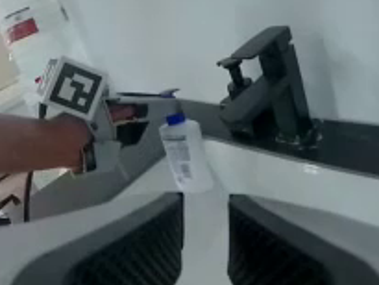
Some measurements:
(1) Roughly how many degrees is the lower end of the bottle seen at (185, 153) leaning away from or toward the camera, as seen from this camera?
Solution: away by 23°
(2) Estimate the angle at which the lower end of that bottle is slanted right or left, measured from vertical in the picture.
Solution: right by 17°
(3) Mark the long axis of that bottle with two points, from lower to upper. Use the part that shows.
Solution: (198, 193) and (173, 113)
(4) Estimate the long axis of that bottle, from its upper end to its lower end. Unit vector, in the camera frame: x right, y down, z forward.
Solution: [0.28, 0.90, 0.35]
